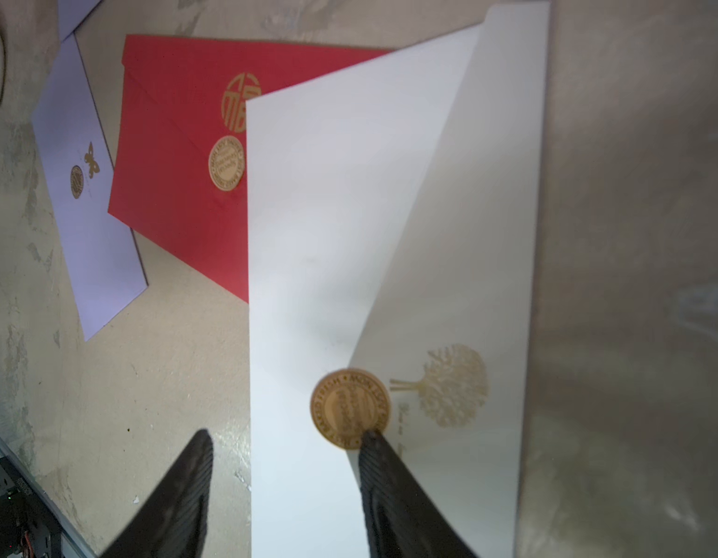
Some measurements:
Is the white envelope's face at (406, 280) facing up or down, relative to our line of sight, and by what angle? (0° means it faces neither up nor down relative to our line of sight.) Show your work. Normal (right, down, forward): [-0.37, 0.06, -0.93]
Result: down by 4°
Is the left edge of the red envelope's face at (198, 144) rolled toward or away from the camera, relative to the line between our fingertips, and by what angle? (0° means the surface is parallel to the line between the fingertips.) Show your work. Normal (right, down, forward): [-0.37, 0.06, -0.93]
Line between the fingertips: [0.98, 0.01, 0.22]
Result: away by 35°
